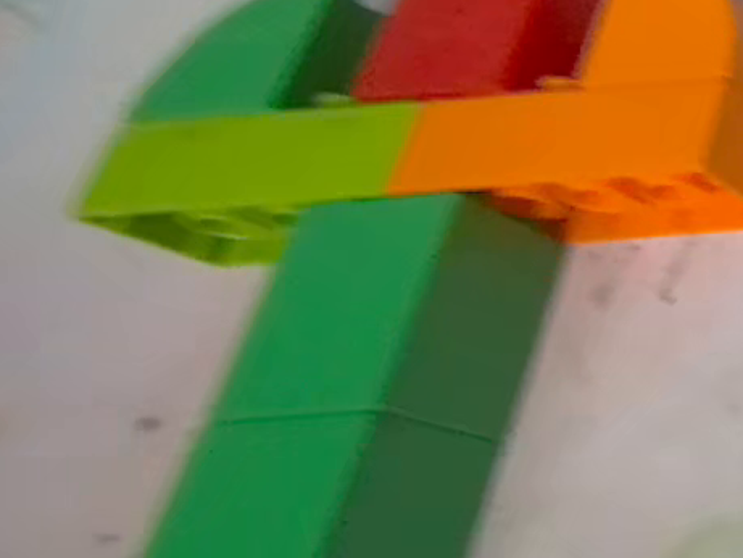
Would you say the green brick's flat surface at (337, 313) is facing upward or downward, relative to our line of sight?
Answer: Upward.
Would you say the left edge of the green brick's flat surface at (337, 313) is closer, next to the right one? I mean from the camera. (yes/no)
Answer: No.
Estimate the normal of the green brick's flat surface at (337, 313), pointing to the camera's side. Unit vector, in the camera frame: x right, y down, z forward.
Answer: x=-0.66, y=-0.35, z=-0.67
